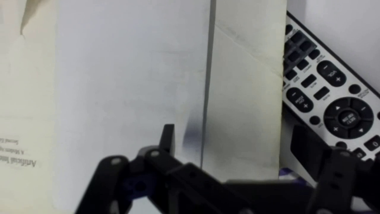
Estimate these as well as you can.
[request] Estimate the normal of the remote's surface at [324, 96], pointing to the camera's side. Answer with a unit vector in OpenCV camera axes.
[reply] x=-0.29, y=0.10, z=-0.95
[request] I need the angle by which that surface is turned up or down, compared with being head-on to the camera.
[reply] 3° down
